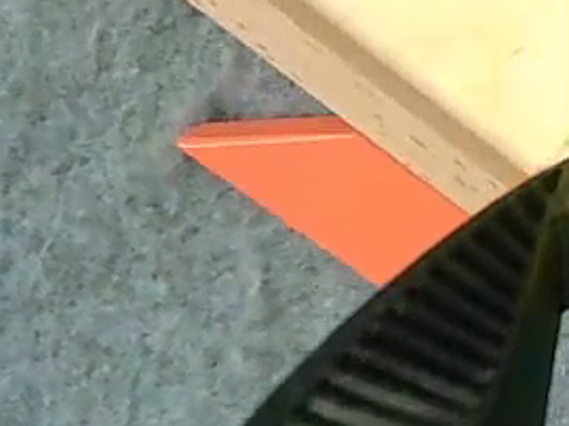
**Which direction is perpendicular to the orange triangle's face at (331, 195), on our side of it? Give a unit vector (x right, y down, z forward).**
x=-0.35, y=0.52, z=-0.78

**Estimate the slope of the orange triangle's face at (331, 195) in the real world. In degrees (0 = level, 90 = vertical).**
2 degrees

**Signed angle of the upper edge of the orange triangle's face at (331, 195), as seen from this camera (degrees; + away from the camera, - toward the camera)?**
-32

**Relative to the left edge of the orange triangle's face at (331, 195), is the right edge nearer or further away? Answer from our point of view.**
Nearer

